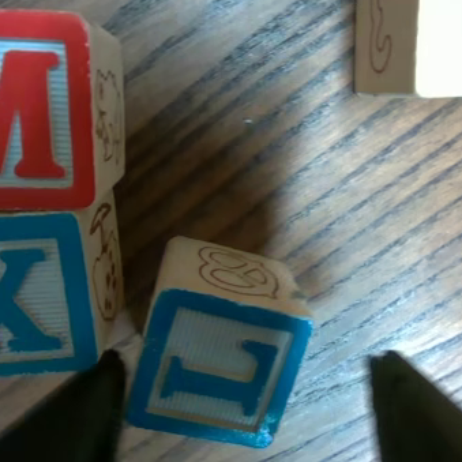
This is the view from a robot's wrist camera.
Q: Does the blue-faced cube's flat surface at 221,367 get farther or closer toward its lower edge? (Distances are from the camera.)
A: Farther.
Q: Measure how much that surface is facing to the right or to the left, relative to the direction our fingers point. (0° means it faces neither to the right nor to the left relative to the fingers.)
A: 2° to the right.
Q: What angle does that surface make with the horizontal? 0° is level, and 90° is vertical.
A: 4°.
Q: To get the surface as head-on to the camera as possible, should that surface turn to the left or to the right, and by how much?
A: Turn it 1° to the right.
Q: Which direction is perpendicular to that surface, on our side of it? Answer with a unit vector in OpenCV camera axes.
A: (0.00, 0.29, -0.96)
